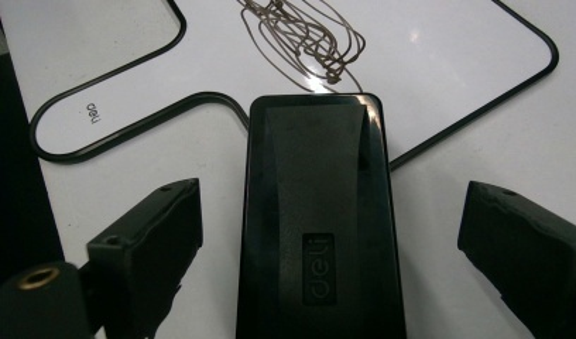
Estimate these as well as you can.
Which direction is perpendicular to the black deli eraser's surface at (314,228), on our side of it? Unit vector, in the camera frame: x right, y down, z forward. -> x=-0.08, y=-0.38, z=-0.92
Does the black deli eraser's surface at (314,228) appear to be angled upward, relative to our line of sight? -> Yes
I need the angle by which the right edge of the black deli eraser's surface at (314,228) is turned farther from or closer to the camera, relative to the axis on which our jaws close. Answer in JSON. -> {"direction": "closer", "degrees": 3}
